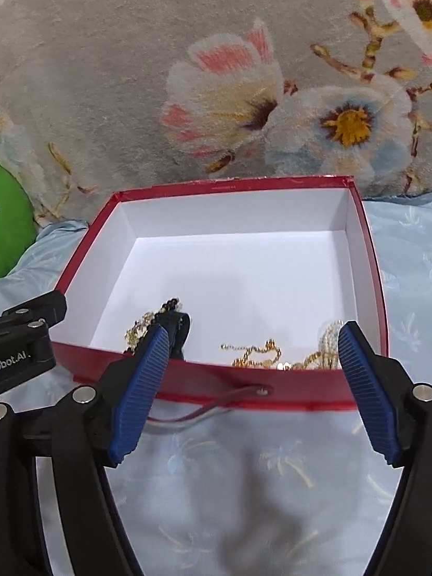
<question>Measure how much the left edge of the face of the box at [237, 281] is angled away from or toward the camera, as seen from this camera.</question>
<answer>Away by 12°.</answer>
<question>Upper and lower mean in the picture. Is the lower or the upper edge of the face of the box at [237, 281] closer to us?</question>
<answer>Lower.</answer>
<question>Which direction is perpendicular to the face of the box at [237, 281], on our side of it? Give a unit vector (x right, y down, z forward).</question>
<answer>[-0.21, -0.61, -0.77]</answer>
